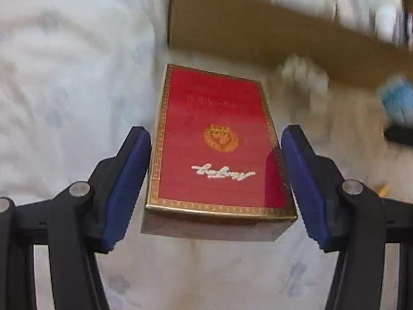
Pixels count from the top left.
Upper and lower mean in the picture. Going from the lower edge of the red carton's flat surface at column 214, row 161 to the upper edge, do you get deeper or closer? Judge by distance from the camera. deeper
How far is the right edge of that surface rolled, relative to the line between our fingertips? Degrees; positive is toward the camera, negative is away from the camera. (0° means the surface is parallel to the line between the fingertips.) -12
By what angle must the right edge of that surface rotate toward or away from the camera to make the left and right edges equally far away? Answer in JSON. {"turn": "toward", "degrees": 15}
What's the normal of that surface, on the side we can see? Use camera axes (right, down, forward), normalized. x=0.19, y=-0.56, z=-0.81
